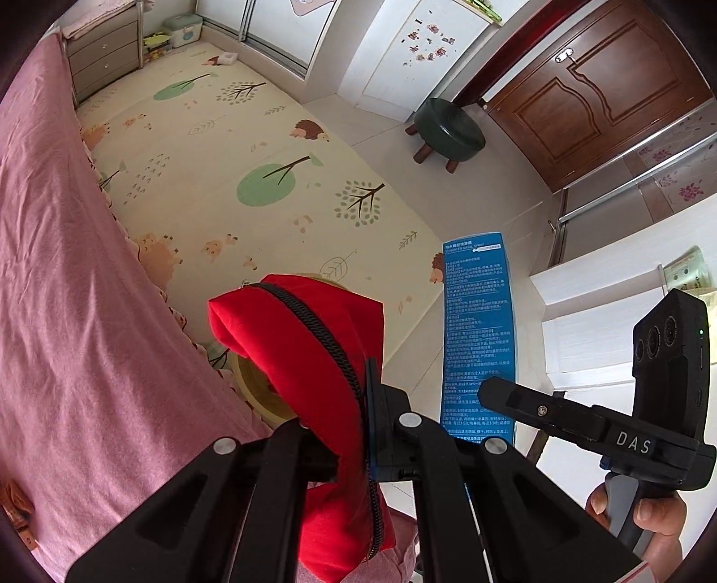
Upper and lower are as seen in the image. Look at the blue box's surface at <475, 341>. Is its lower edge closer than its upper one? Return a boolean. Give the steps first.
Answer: Normal (right, down, forward): [-0.58, -0.39, -0.72]
Result: true
